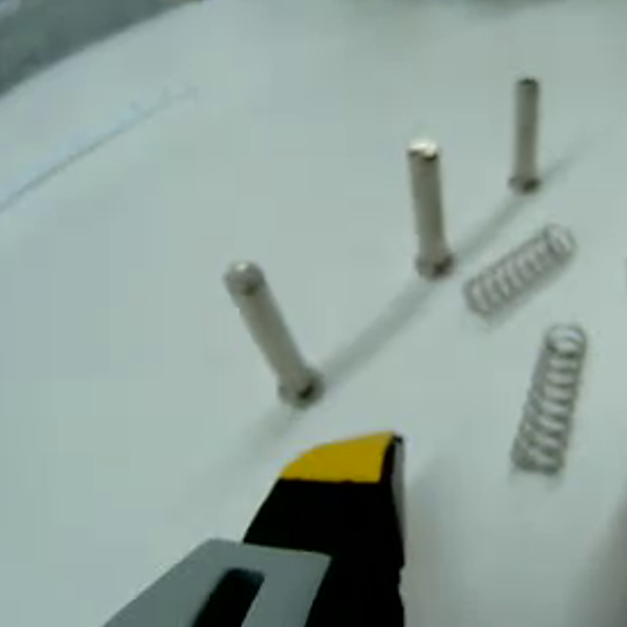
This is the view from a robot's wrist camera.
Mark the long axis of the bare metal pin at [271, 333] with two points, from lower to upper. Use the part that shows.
[309, 402] and [238, 262]
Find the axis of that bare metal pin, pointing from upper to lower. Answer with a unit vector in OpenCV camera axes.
(0.26, 0.66, 0.71)
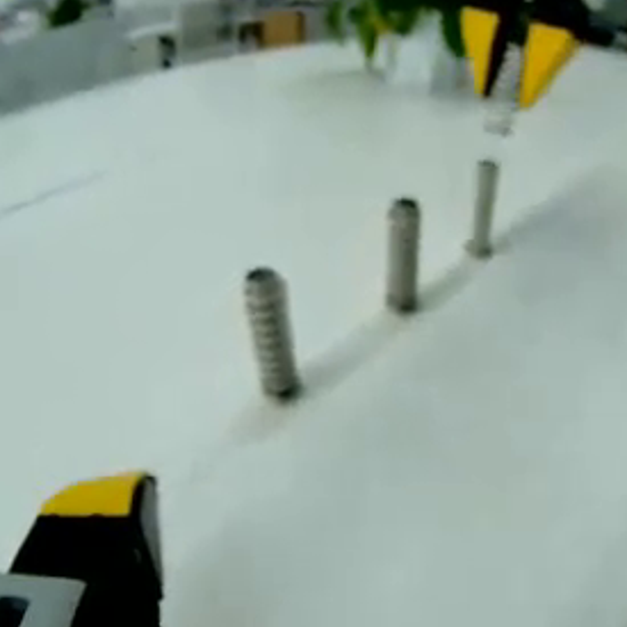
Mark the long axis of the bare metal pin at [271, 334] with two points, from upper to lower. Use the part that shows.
[262, 268] and [283, 399]
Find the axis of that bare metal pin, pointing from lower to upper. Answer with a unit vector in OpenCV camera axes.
(-0.06, -0.79, -0.61)
